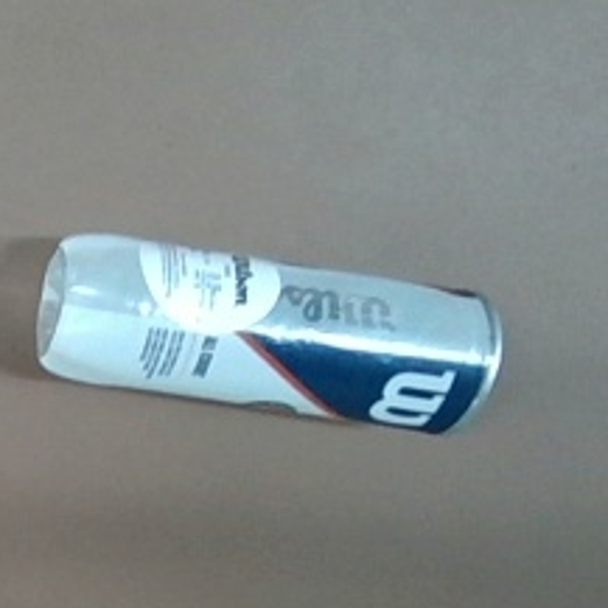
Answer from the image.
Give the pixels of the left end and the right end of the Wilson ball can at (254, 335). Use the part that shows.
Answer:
(41, 300) and (497, 374)
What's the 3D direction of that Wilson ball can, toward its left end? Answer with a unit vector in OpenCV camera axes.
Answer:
[-0.91, -0.18, -0.37]
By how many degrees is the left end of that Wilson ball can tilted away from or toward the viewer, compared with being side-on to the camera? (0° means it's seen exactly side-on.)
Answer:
toward by 21°
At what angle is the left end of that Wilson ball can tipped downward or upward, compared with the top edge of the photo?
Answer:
up by 9°
